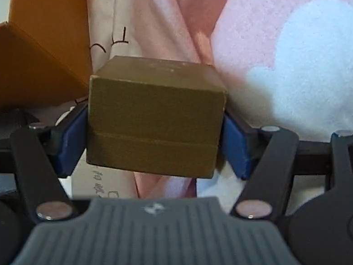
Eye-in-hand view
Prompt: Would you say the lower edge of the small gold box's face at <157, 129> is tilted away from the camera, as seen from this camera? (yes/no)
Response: yes

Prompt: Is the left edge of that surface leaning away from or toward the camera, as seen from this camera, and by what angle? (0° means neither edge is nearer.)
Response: away by 7°

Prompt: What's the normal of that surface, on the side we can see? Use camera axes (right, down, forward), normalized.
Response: x=-0.06, y=0.39, z=-0.92

